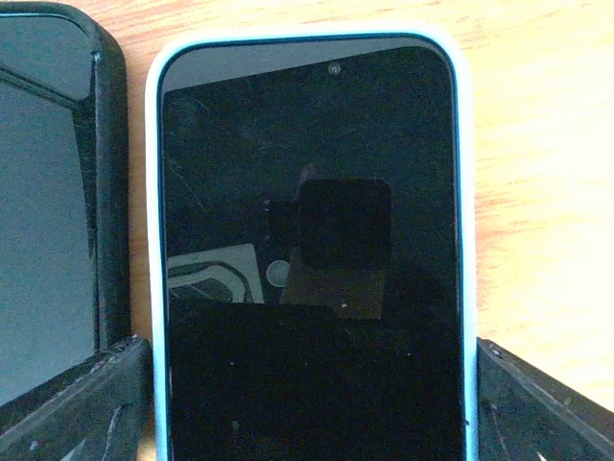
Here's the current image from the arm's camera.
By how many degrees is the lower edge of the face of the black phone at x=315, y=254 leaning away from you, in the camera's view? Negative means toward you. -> 5
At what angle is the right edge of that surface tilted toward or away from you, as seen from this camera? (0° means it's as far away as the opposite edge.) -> toward by 1 deg
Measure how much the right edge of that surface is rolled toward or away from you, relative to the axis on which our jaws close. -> toward by 2 deg
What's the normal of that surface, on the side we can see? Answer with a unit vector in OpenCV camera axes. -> (-0.04, 0.02, -1.00)
